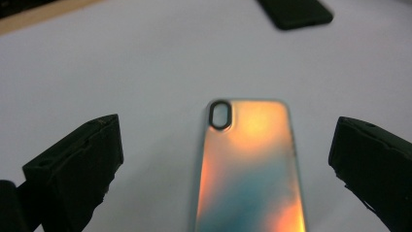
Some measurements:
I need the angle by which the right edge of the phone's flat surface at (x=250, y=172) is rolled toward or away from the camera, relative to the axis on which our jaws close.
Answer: Toward by 2°
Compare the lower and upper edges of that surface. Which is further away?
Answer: Upper
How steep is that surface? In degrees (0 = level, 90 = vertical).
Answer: 1°
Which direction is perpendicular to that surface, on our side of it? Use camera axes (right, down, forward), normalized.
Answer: x=-0.04, y=-0.54, z=-0.84
